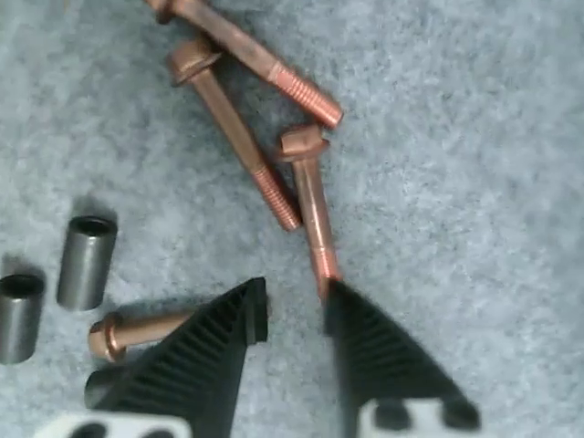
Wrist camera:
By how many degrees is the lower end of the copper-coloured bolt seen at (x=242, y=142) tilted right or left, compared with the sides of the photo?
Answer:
33° right
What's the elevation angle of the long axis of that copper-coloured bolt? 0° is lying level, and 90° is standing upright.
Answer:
4°
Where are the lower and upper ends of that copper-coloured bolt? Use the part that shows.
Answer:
(x=297, y=227) and (x=180, y=45)
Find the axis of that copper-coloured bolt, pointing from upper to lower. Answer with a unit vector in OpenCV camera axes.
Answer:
x=0.51, y=0.79, z=0.34
